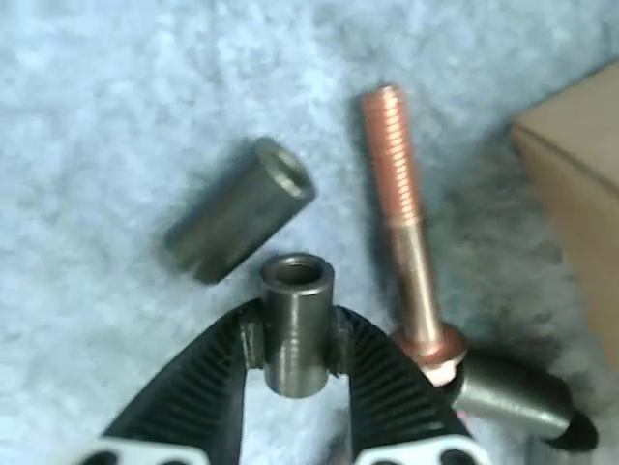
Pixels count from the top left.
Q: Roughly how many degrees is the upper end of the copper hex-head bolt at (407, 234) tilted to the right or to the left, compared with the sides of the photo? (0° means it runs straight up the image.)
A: left by 10°
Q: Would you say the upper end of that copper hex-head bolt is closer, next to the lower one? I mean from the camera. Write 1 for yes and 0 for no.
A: 1
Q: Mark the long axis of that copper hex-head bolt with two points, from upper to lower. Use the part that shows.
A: (381, 86) and (434, 385)
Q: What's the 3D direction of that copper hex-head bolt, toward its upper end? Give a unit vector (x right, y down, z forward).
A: x=-0.25, y=-0.89, z=-0.39
